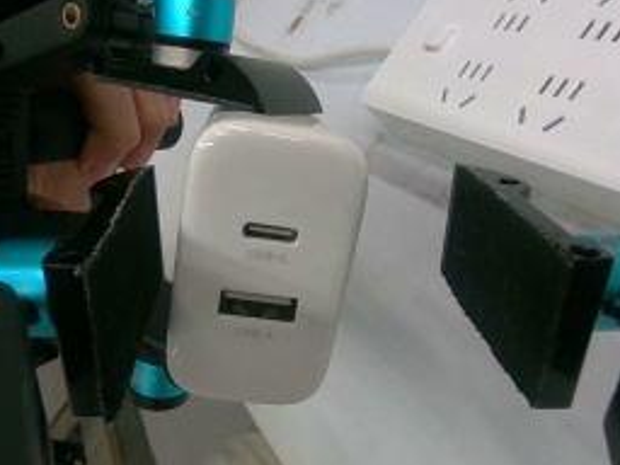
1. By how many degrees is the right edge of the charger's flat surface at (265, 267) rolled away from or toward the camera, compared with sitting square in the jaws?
Toward by 4 degrees.
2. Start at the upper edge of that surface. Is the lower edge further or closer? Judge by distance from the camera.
Further.
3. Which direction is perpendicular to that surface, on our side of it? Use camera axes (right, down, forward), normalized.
x=0.02, y=0.30, z=-0.95
